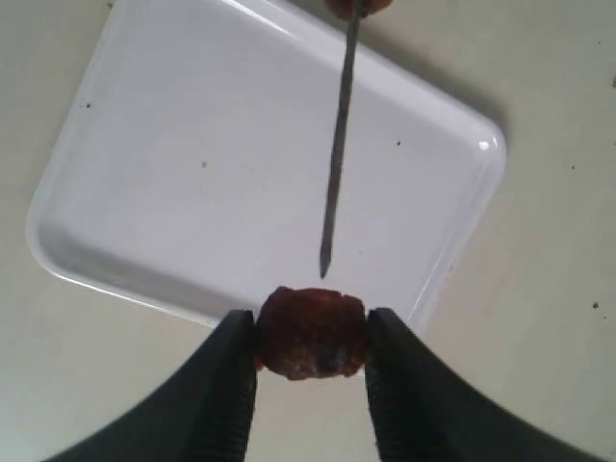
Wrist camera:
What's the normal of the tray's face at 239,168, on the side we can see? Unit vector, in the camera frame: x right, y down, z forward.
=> x=0.25, y=0.25, z=-0.93
